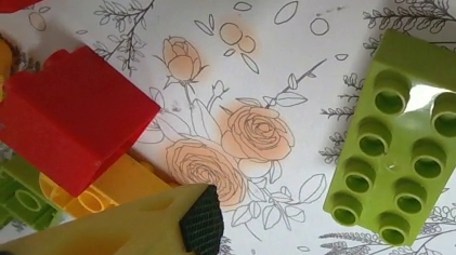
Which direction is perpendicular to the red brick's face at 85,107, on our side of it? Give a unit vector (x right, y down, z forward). [0.43, -0.44, -0.79]
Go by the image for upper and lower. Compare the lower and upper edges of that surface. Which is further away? Upper
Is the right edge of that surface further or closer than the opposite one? Further
